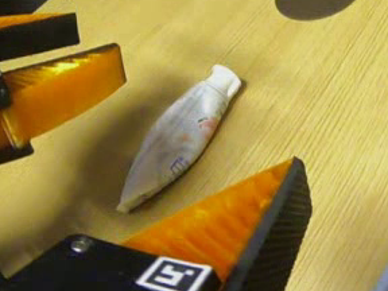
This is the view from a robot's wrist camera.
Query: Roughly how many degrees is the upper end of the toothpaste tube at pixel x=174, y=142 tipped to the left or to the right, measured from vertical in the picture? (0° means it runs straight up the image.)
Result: 38° to the right
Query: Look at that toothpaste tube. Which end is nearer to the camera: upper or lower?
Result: The lower end
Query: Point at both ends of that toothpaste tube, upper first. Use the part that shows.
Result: x=232, y=71 and x=122, y=212
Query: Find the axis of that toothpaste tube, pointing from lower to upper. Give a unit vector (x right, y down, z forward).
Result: (0.57, -0.80, 0.19)
